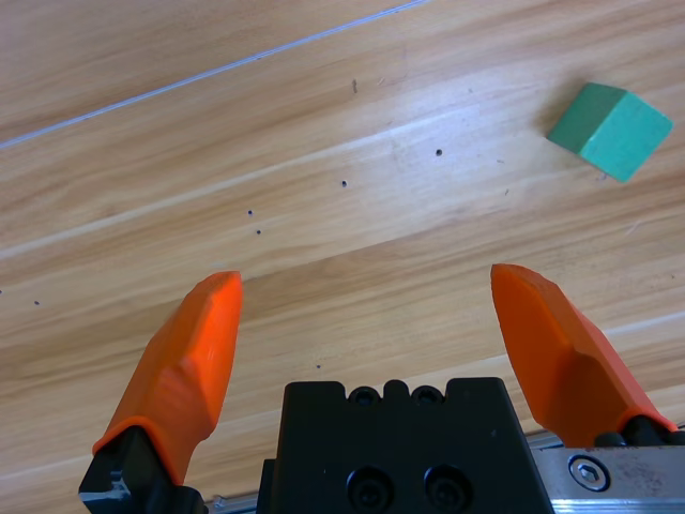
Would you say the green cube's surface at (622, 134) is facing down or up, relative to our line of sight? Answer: down
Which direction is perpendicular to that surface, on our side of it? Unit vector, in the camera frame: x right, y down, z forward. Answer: x=0.03, y=0.47, z=-0.88
